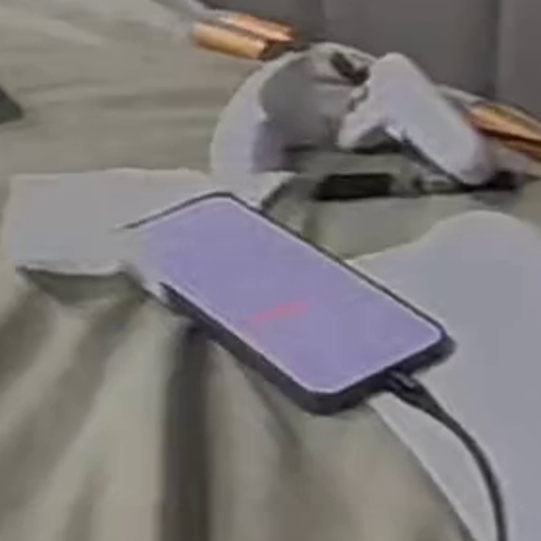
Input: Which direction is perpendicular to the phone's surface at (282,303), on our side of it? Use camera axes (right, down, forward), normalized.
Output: x=0.00, y=-0.86, z=-0.50
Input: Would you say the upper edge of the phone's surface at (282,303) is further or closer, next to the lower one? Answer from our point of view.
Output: further
